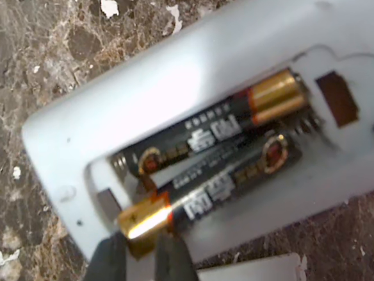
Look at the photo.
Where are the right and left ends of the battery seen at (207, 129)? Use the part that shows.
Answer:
(301, 84) and (115, 173)
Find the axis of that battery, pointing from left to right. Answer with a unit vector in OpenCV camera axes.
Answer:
(0.83, -0.37, -0.43)
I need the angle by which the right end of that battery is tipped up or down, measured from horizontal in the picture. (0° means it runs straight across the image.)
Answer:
25 degrees up.
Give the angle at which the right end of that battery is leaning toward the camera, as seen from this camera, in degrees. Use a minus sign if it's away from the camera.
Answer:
24
